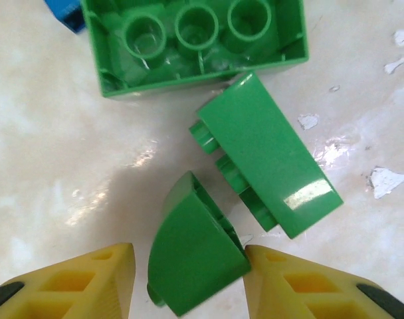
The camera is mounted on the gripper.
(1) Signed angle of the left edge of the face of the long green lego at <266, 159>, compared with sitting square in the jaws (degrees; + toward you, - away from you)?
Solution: 1
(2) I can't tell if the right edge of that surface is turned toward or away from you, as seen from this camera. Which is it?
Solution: Away.
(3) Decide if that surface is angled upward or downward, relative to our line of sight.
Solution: Down.
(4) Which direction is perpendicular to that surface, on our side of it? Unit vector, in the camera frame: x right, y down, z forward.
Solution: x=0.07, y=0.15, z=-0.99
